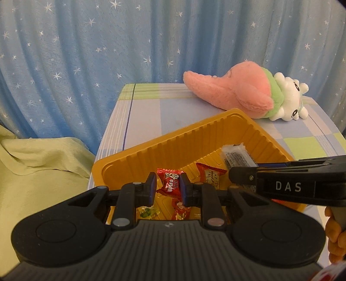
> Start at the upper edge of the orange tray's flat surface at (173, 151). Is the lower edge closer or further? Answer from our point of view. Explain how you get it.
Normal (right, down, forward): [0.49, 0.45, -0.75]
Result: Further
